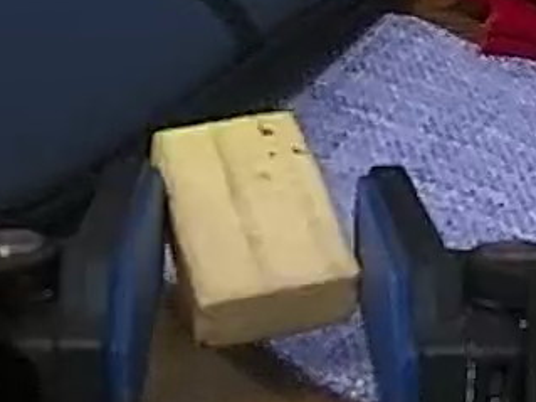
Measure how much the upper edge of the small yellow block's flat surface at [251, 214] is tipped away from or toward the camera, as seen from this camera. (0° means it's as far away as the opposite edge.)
Away by 47 degrees.
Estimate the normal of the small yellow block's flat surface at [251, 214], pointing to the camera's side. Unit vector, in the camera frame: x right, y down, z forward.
x=-0.01, y=-0.74, z=-0.68
